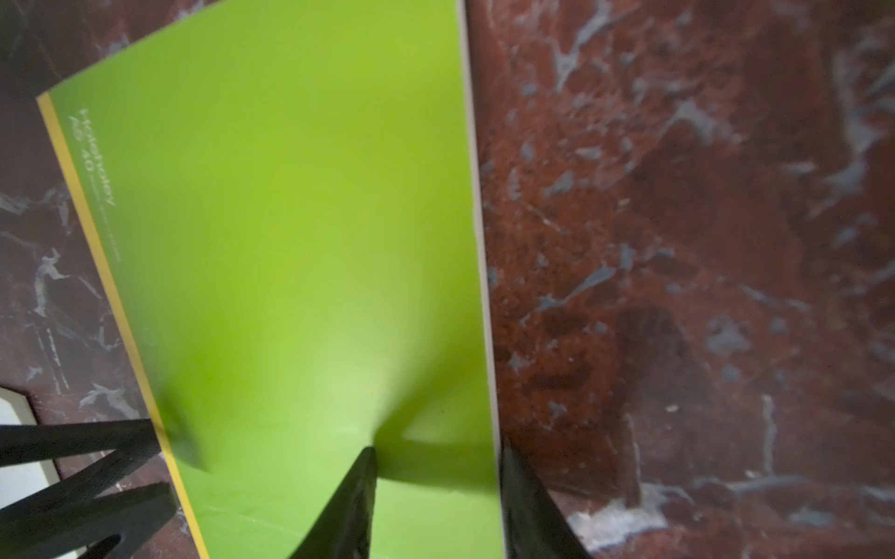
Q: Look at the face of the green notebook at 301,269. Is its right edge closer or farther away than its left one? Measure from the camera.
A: closer
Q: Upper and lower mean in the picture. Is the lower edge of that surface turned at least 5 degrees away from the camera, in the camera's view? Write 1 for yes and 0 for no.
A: 1
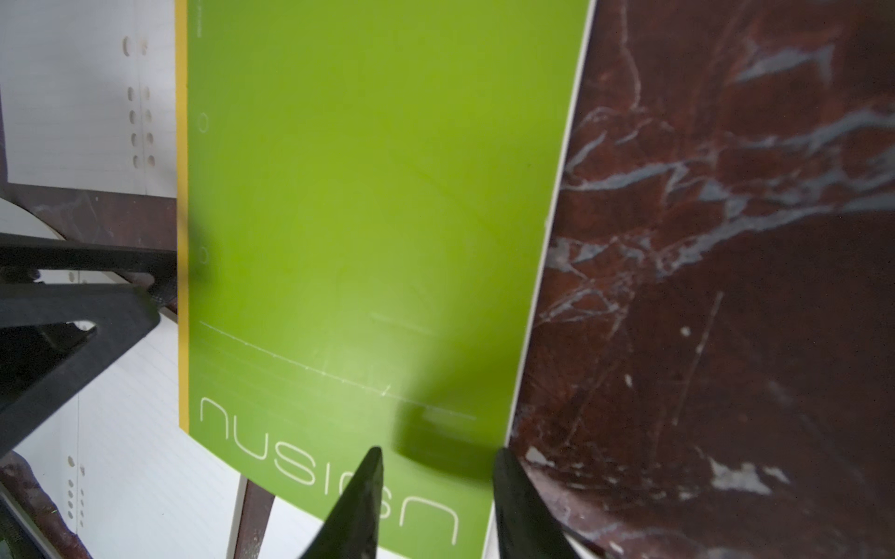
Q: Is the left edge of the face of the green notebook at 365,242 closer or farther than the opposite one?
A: farther
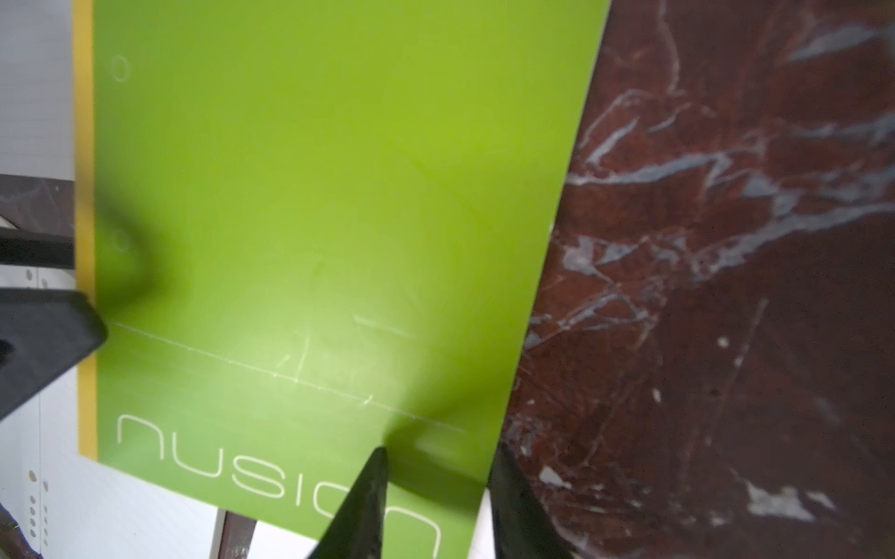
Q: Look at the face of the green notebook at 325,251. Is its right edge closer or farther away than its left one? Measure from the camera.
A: closer
